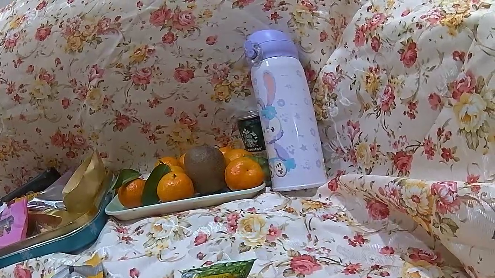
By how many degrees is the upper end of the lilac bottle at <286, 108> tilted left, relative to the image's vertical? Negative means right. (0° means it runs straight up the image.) 13
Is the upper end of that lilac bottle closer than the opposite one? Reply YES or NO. NO
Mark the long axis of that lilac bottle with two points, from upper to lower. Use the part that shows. <264, 29> and <301, 190>
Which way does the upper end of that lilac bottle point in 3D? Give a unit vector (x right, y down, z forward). (-0.18, -0.97, 0.14)
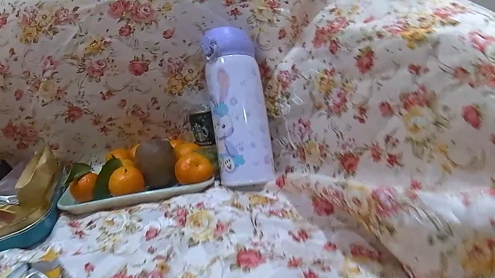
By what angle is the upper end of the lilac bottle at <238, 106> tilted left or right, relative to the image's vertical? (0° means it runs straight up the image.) Left by 8°.
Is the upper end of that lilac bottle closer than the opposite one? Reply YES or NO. NO
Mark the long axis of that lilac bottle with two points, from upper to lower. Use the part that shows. <226, 26> and <247, 188>
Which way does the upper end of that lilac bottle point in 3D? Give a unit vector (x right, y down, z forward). (-0.10, -0.99, 0.07)
